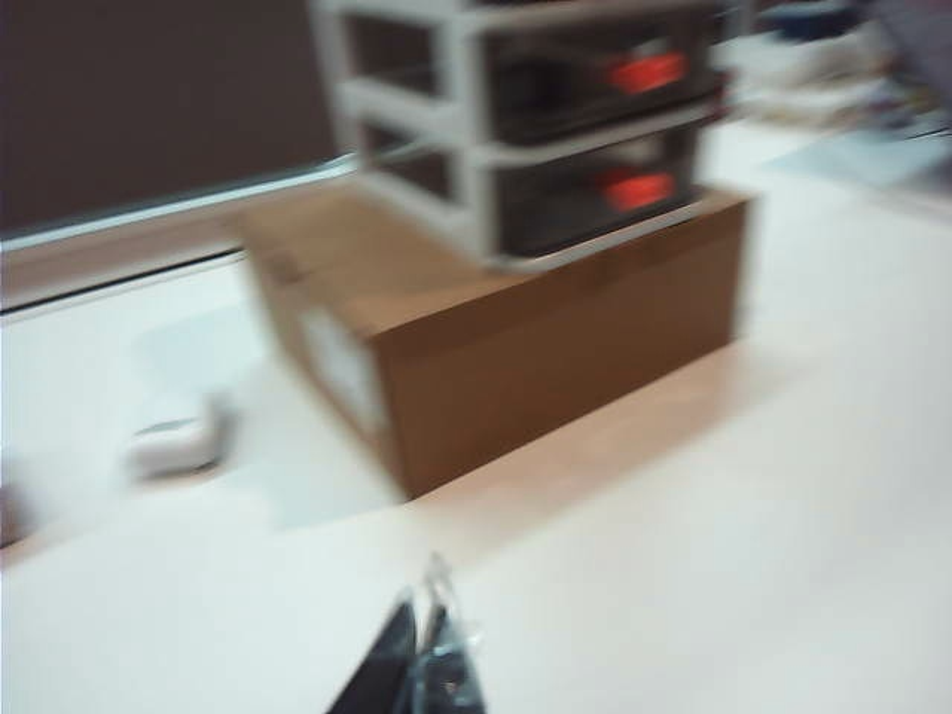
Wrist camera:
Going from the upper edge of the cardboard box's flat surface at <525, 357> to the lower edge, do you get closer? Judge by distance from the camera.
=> No.
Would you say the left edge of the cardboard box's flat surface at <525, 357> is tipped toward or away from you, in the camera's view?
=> Toward me.
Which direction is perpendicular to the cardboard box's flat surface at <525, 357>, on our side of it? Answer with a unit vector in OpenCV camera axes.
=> (0.53, 0.41, -0.75)
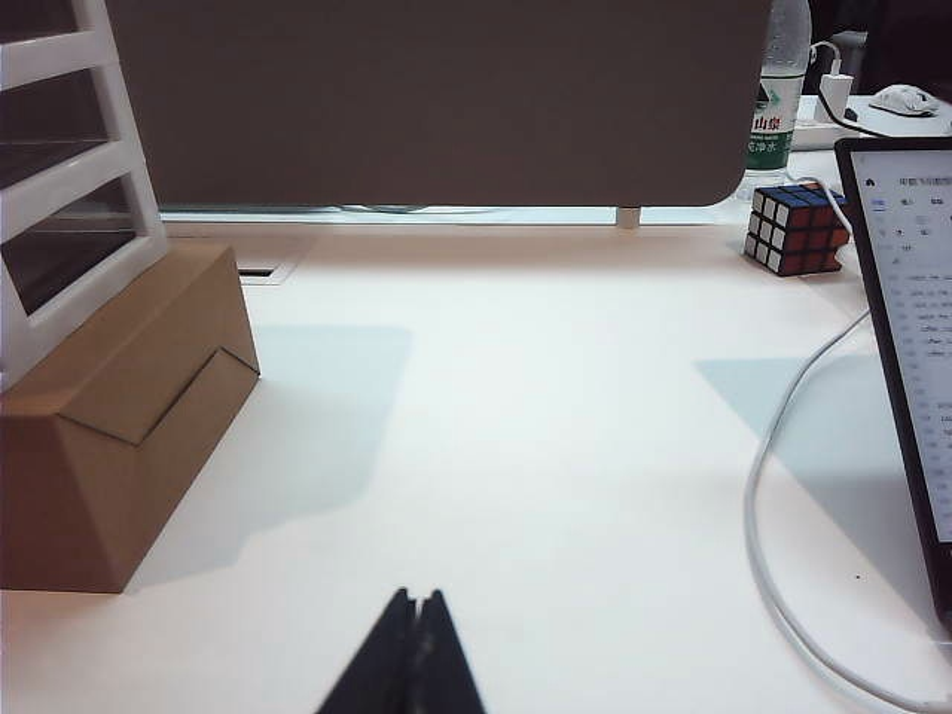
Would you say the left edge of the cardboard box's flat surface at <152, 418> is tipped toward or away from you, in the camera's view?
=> Toward me.
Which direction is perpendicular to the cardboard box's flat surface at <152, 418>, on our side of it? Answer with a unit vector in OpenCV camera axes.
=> (1.00, 0.02, -0.08)
